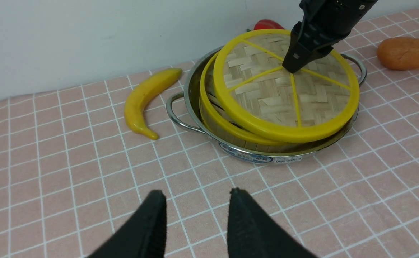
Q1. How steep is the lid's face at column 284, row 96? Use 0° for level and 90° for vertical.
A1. 11 degrees

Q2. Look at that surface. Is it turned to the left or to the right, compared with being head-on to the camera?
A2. right

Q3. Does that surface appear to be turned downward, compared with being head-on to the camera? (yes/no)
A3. no

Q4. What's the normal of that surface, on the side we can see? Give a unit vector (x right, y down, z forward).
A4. [0.10, -0.51, -0.86]

